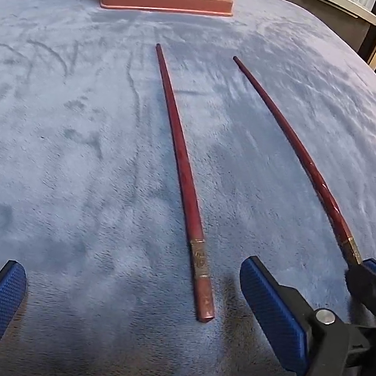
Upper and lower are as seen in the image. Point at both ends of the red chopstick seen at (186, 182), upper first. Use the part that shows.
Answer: (157, 43) and (206, 322)
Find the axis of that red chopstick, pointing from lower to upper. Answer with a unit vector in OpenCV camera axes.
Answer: x=-0.15, y=-0.83, z=0.55
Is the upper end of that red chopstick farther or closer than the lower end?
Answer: farther
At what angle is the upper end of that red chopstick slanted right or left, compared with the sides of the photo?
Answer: 10 deg left
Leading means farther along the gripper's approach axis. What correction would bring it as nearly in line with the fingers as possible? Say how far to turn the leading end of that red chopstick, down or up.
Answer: turn it 39 deg down
